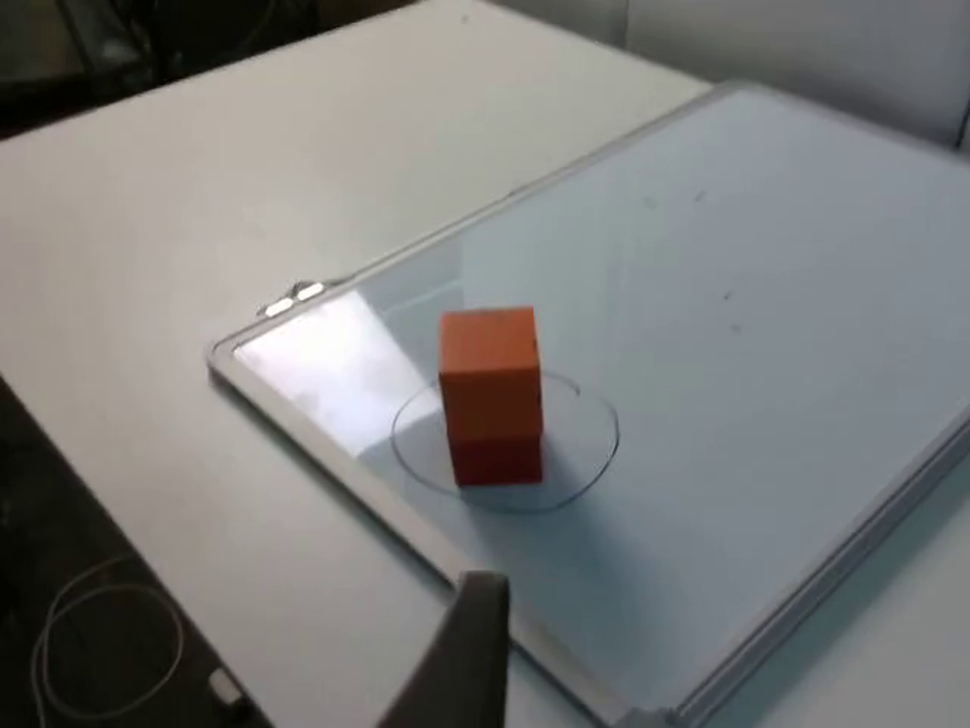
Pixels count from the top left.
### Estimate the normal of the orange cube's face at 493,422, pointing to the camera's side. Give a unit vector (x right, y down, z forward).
[0.04, 0.72, -0.69]

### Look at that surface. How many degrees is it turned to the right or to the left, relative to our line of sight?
Right by 4 degrees

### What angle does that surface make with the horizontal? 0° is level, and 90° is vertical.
84 degrees

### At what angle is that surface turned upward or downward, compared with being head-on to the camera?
Down by 50 degrees

